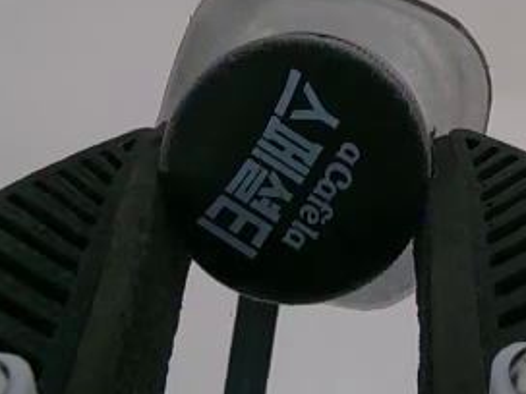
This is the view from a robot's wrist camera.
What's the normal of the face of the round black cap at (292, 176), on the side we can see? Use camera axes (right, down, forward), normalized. (-0.17, 0.26, -0.95)
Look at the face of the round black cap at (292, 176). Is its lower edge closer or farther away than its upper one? Farther away
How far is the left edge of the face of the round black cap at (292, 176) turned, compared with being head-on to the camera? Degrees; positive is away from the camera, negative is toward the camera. 8
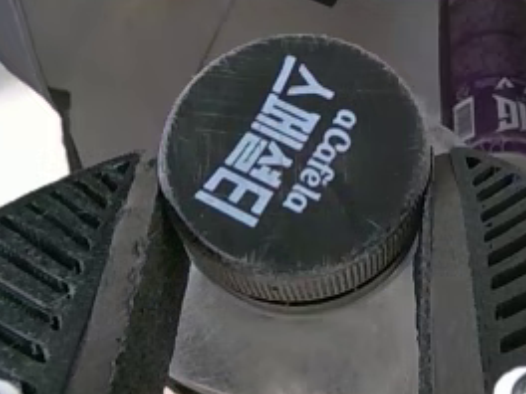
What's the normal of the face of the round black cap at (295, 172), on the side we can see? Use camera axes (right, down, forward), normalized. (-0.14, -0.33, -0.93)
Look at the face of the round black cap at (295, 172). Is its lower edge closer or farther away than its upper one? Closer
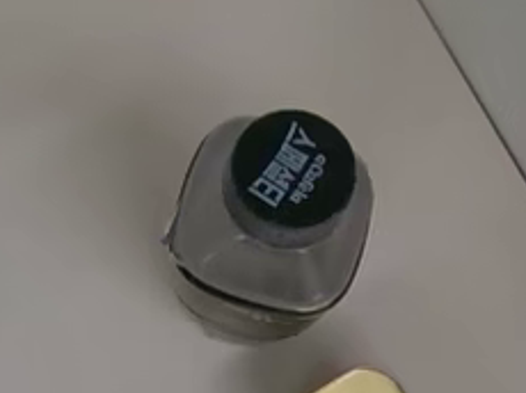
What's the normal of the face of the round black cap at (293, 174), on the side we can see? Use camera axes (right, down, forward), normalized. (0.10, -0.30, -0.95)
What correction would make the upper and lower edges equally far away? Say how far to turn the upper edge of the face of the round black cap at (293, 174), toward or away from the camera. Turn it 19 deg toward the camera
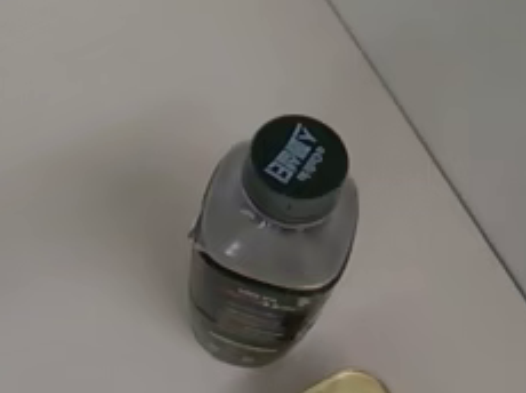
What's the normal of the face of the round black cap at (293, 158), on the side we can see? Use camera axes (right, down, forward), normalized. (0.12, -0.49, -0.86)
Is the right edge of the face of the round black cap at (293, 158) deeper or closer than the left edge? Deeper
